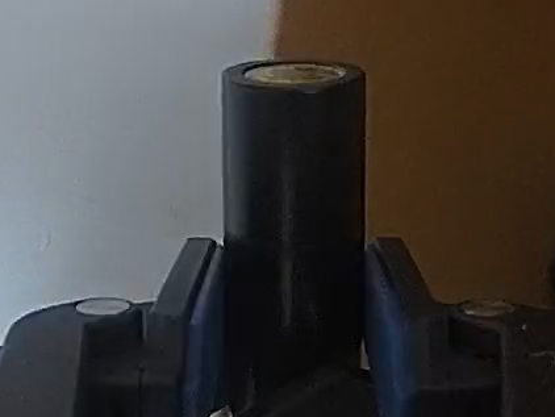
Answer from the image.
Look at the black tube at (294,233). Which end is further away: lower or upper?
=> Lower
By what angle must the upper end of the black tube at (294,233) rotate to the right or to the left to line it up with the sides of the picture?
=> Turn it 3 deg left
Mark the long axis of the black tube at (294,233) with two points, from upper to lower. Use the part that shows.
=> (301,61) and (286,404)
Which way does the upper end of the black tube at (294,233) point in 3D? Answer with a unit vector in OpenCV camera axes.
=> [0.04, -0.97, -0.26]
